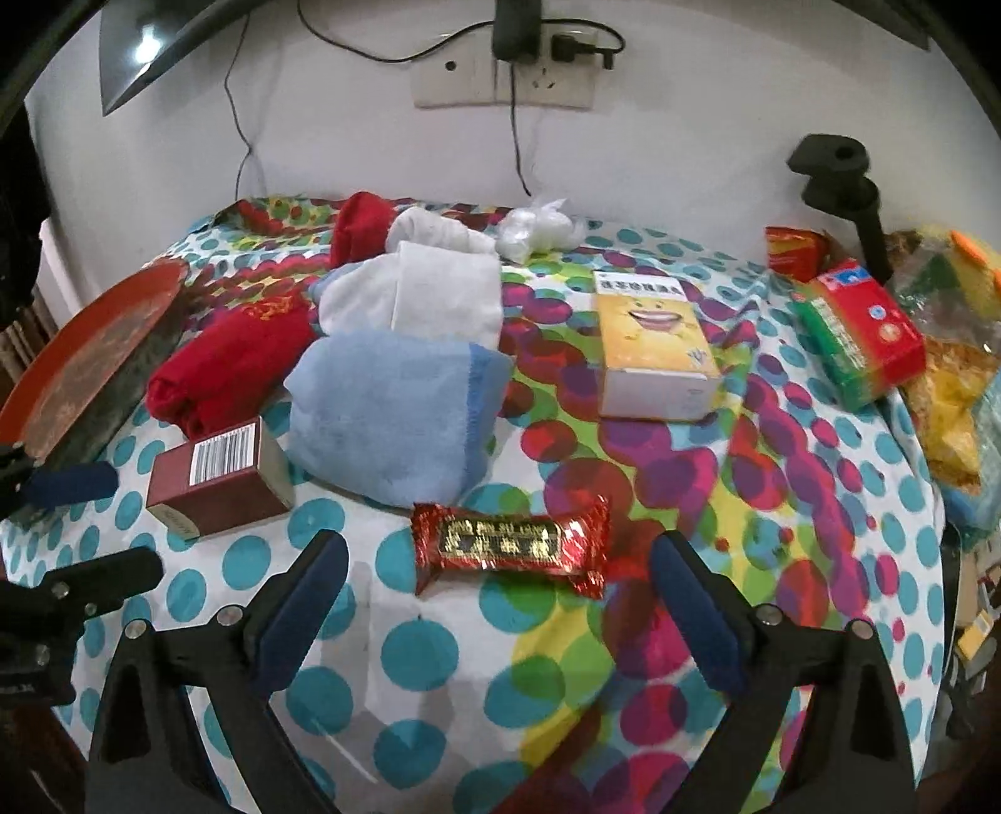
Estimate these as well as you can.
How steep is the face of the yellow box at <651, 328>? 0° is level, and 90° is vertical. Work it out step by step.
Normal (right, down, forward): [-0.07, -0.68, -0.73]
Up: [-0.01, -0.68, -0.73]
Result: 4 degrees.
